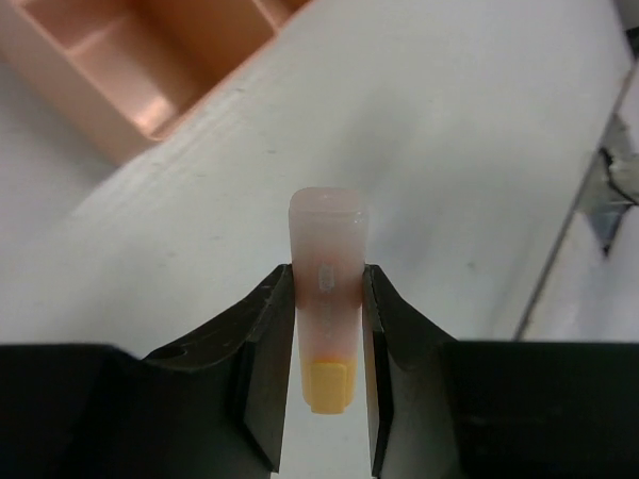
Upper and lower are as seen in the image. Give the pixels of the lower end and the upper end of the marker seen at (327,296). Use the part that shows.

(327,413) and (328,187)

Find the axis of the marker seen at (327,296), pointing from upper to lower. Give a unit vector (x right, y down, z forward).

(0.01, 0.84, 0.54)

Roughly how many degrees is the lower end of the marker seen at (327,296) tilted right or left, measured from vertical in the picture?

0 degrees

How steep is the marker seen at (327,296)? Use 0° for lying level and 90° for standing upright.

26 degrees

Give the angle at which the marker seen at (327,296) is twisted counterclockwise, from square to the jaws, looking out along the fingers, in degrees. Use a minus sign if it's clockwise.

-2

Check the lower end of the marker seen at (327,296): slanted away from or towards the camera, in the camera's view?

away

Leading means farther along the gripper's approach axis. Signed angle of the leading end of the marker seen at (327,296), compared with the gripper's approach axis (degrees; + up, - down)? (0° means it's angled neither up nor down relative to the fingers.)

71

